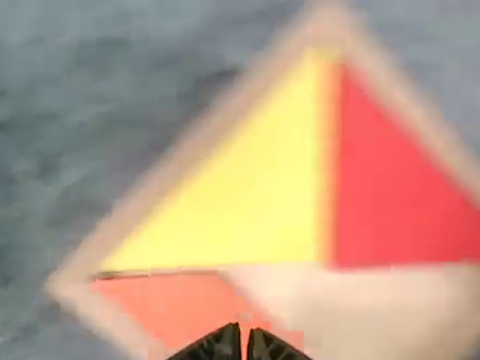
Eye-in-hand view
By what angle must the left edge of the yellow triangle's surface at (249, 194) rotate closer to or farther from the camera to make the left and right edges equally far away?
Turn it farther from the camera by 2 deg.
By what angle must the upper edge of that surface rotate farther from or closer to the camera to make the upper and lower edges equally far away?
Turn it closer to the camera by 3 deg.
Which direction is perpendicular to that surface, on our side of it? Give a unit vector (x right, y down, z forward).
(0.02, -0.09, -1.00)
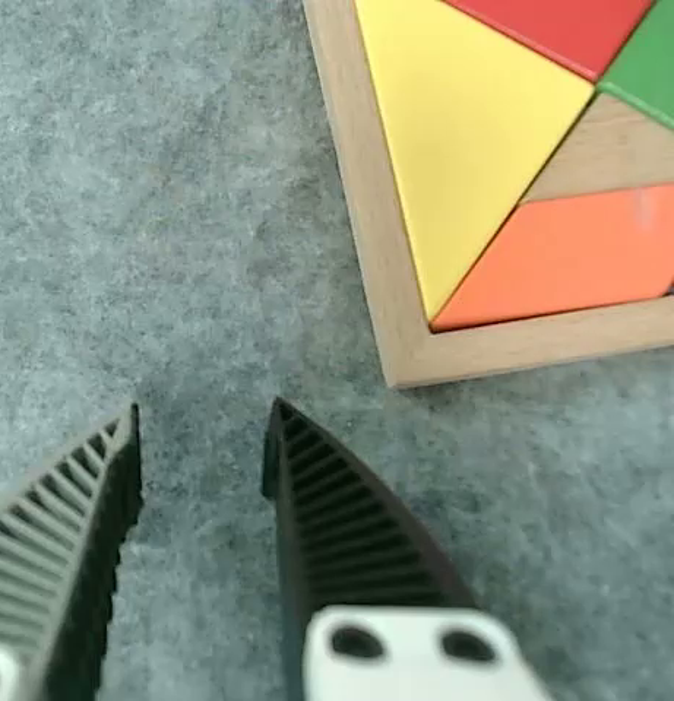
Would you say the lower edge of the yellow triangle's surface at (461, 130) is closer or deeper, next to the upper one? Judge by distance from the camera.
Closer.
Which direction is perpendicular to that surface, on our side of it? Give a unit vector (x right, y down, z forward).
(0.10, -0.19, -0.98)
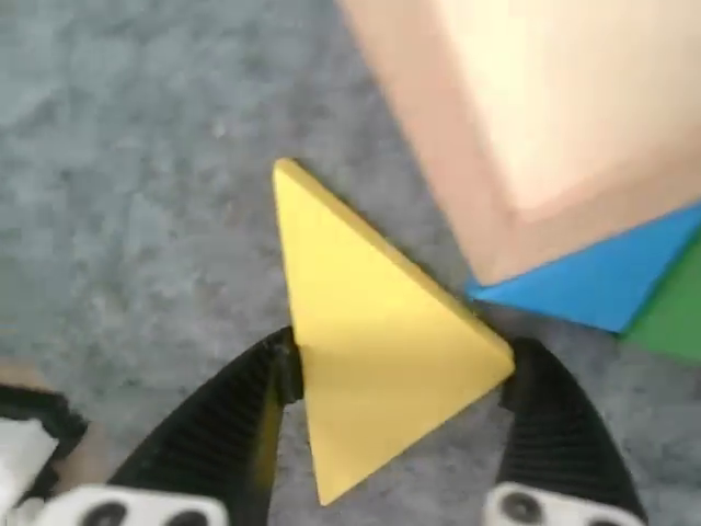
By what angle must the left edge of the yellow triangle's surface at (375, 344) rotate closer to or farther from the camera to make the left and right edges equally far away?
Turn it closer to the camera by 8 deg.
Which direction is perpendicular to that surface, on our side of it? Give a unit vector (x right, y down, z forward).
(-0.15, 0.46, -0.88)
